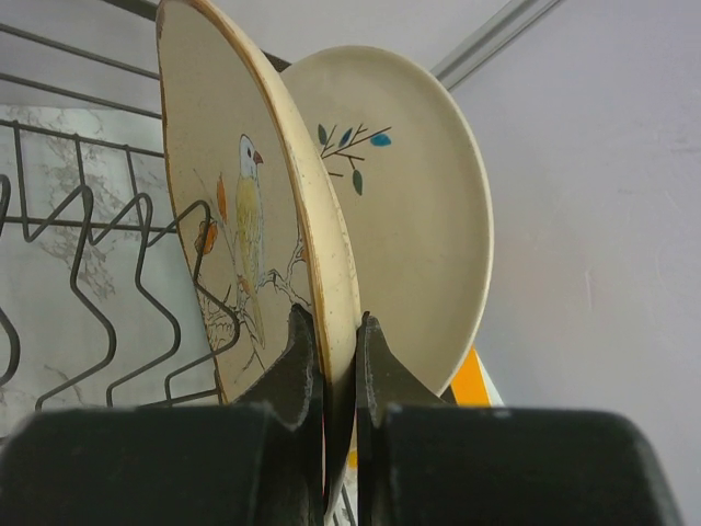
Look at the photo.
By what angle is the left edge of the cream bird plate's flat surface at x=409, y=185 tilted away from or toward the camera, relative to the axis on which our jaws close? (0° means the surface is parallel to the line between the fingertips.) 30° away from the camera
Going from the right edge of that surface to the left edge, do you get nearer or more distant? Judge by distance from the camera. more distant
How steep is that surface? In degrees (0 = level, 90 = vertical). 77°
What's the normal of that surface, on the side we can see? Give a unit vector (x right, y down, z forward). [-0.50, -0.01, -0.87]
